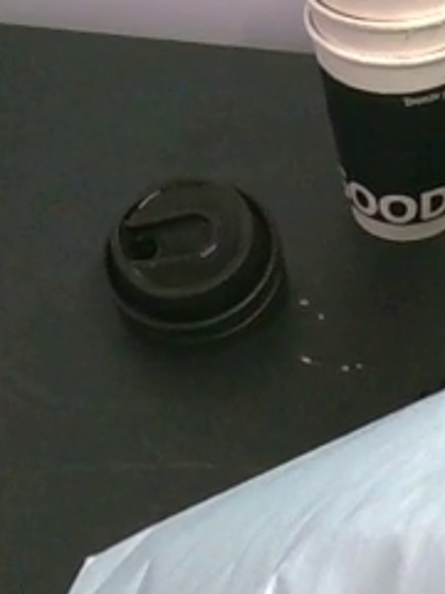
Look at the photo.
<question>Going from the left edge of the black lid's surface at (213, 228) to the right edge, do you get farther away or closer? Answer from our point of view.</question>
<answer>Closer</answer>
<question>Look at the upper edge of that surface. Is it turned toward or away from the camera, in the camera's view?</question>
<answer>Away from the camera</answer>
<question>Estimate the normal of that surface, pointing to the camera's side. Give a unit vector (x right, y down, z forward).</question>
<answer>(-0.22, -0.59, -0.77)</answer>
